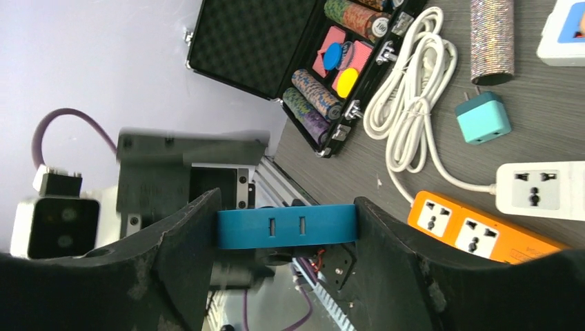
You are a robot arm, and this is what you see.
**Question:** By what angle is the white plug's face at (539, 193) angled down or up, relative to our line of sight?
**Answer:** Up by 4 degrees.

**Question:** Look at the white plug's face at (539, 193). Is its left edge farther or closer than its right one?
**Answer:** Farther.

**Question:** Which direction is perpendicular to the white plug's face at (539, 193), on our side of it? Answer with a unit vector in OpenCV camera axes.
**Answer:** [-0.83, -0.13, -0.55]

